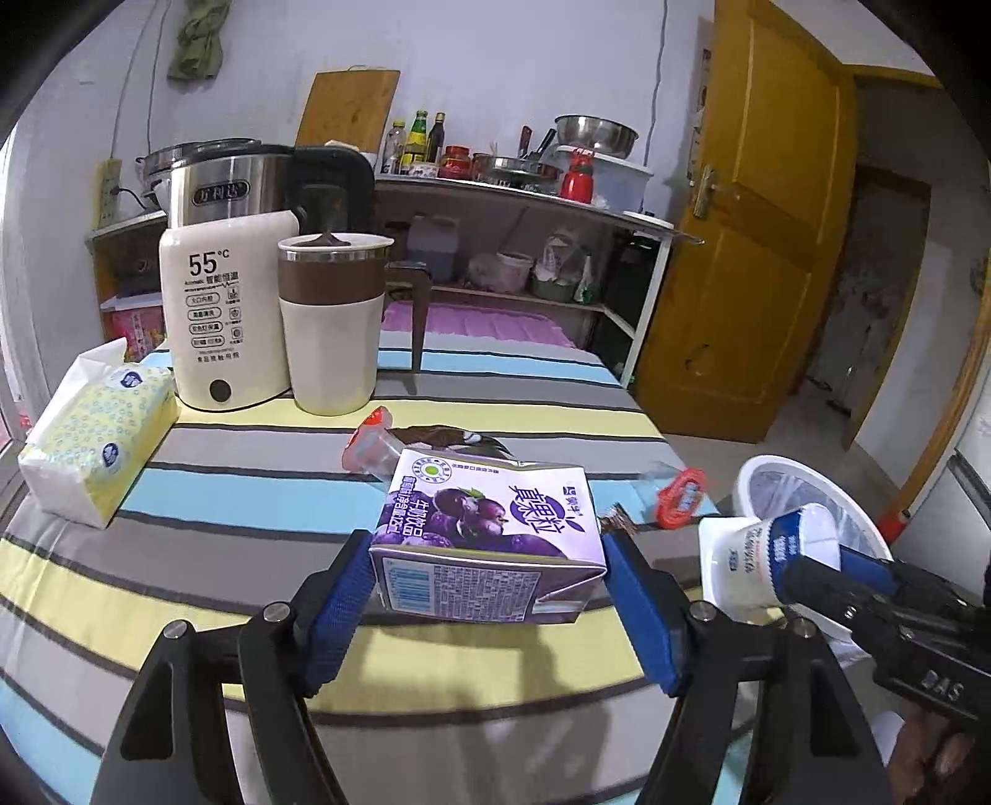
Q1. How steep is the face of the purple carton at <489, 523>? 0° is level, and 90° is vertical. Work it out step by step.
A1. Normal (right, down, forward): (0.12, -0.88, -0.46)
Up: (0.16, -0.85, -0.49)
Result: 3°

